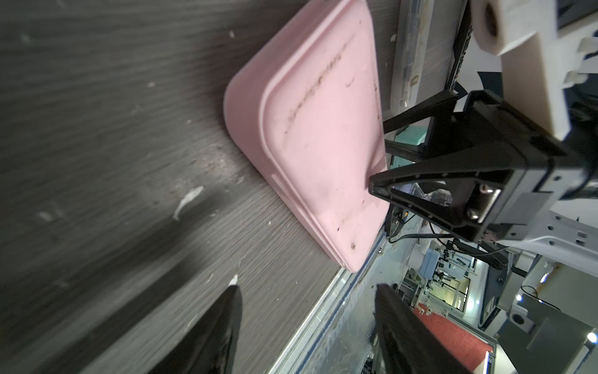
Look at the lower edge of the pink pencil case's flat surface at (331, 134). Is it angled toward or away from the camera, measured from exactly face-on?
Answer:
Away
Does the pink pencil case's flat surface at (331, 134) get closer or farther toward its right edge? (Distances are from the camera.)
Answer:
Farther
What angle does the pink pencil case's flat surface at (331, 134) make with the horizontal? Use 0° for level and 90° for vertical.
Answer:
2 degrees
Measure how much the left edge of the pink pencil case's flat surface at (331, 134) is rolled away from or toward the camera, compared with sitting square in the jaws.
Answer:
Toward by 48 degrees
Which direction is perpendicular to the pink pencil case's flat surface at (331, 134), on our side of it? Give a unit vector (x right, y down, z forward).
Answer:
x=0.73, y=0.34, z=-0.60
